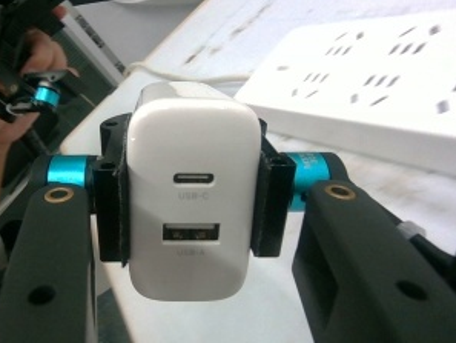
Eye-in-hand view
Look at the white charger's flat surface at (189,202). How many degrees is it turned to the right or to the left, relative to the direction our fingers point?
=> To the left by 1°
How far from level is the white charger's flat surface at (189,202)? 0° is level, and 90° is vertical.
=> 73°
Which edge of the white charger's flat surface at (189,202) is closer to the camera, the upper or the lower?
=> The upper edge
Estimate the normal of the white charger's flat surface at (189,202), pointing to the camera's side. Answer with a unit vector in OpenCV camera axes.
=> (0.20, 0.32, -0.93)
